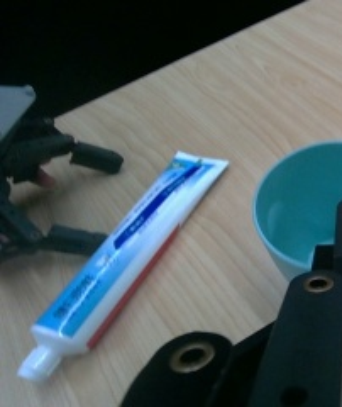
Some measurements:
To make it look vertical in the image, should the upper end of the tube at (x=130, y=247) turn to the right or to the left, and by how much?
turn it left by 38 degrees

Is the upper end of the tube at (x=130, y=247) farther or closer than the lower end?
farther

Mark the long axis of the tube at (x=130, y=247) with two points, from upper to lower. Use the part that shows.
(x=207, y=148) and (x=27, y=378)

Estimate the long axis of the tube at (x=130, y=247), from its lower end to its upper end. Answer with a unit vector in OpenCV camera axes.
x=0.49, y=-0.72, z=0.48

